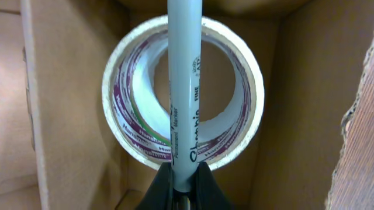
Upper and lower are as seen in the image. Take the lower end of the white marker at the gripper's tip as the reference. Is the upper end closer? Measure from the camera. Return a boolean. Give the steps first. Ends: upper (185, 0); lower (184, 192)
Axis, lower to upper (right, down, forward): x=0.01, y=-0.95, z=-0.30
Result: True
